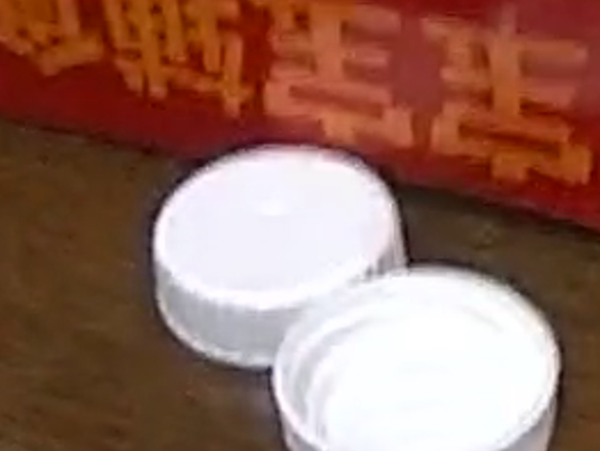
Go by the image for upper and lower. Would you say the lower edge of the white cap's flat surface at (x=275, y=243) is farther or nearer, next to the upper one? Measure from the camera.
nearer
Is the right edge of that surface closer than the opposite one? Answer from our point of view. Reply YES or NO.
YES
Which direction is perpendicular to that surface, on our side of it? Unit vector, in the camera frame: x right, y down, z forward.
(-0.13, -0.72, -0.68)
